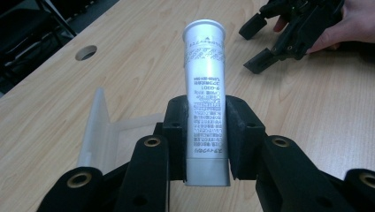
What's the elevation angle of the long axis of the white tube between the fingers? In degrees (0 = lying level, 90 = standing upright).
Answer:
18 degrees
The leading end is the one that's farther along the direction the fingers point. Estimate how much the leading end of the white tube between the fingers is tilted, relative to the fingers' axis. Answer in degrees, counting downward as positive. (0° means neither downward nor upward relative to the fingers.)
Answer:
-55
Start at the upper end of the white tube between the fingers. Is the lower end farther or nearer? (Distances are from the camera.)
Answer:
nearer
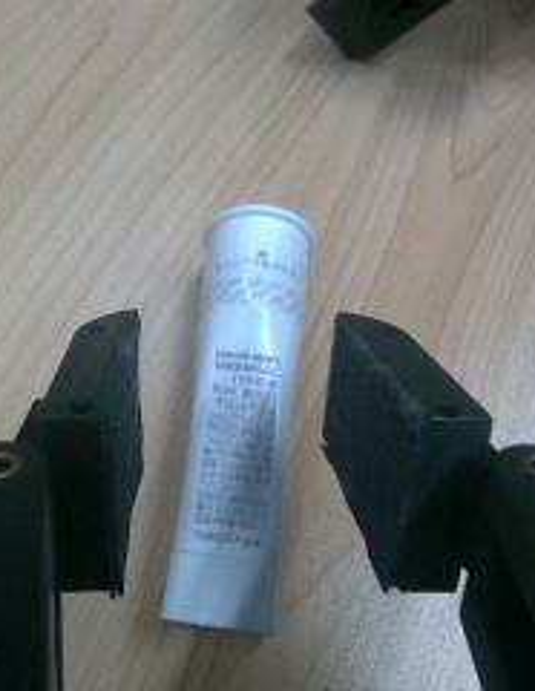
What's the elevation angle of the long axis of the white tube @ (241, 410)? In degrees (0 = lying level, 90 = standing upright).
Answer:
4 degrees
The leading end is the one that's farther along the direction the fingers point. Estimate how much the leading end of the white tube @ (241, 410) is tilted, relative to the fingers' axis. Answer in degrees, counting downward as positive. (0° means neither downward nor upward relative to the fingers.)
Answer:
-47
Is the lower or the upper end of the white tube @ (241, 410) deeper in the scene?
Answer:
the upper end
